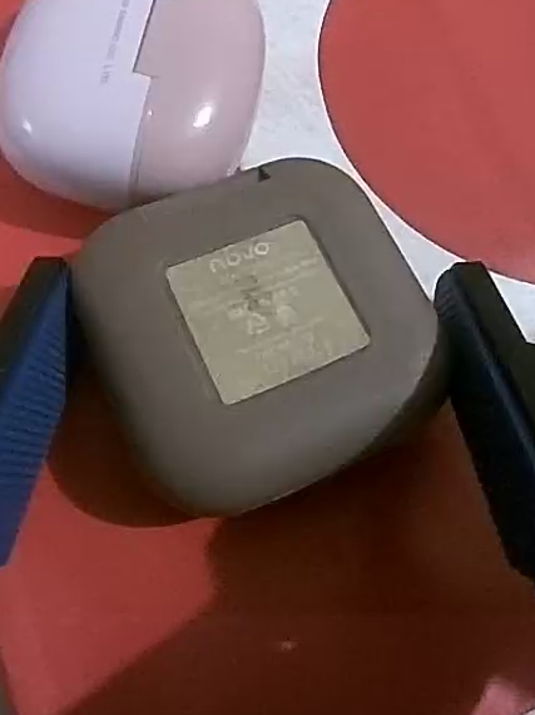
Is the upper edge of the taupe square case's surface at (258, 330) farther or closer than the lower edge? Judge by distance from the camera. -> Farther.
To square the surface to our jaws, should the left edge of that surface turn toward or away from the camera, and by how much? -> Turn it away from the camera by 1°.
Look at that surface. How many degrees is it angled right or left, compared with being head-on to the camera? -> Right by 3°.
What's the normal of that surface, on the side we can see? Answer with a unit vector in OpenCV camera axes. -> [0.05, -0.33, -0.94]
